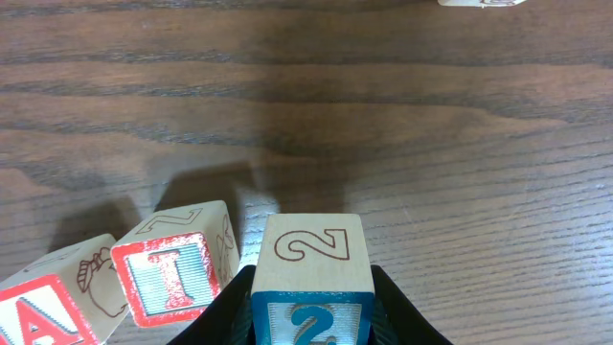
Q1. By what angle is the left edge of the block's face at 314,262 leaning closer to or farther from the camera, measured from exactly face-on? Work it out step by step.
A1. Normal (right, down, forward): (-0.03, -0.88, -0.48)
Result: farther from the camera by 1°

